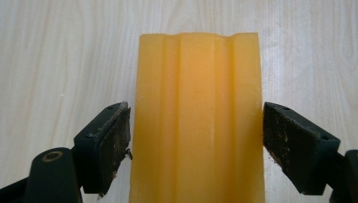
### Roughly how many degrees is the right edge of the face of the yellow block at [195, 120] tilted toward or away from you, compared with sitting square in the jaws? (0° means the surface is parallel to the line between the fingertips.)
toward by 3 deg

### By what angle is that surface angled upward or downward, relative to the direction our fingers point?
up by 27 deg

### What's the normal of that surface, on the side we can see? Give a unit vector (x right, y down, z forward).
(-0.05, -0.15, -0.99)

